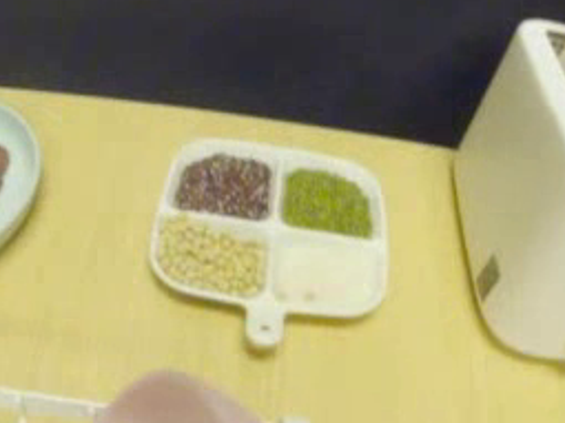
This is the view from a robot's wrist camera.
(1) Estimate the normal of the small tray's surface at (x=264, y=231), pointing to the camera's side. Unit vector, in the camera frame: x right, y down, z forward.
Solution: [0.21, -0.70, -0.68]
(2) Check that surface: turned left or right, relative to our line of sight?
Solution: right
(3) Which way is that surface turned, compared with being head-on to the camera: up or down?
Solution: up
